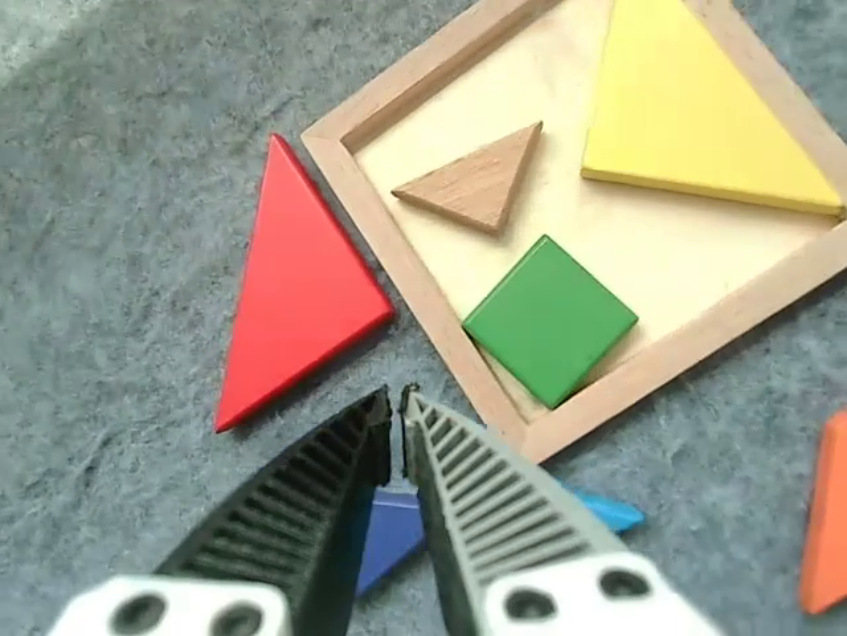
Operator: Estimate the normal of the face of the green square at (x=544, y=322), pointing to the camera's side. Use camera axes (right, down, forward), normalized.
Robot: (-0.19, -0.06, -0.98)
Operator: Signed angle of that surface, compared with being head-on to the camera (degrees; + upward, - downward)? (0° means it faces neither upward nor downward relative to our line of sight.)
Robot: 3
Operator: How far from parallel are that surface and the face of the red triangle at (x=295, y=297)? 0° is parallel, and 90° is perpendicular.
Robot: 1 degree
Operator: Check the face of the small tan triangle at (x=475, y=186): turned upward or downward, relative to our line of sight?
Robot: Up
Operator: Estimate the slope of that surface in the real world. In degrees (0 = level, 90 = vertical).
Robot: 7 degrees
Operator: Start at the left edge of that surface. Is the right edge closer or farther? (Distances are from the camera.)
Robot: Closer
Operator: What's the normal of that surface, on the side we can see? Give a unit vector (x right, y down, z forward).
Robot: (-0.23, -0.16, -0.96)
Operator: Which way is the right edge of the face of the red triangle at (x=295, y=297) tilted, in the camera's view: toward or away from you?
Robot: Toward
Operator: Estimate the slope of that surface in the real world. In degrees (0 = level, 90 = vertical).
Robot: 1 degree
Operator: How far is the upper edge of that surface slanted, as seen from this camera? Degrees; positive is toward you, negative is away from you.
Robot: -6
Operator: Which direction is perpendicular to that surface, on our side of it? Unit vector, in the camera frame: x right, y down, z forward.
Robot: (-0.18, -0.06, -0.98)
